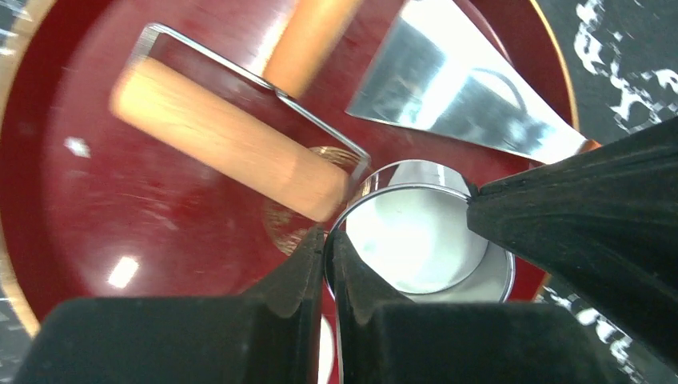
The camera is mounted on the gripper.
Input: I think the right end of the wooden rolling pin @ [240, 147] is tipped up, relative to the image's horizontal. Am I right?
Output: nope
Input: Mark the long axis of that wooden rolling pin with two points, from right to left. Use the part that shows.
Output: [340, 204] and [119, 78]
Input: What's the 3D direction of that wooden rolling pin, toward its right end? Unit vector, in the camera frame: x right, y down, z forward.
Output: [0.81, 0.48, 0.33]
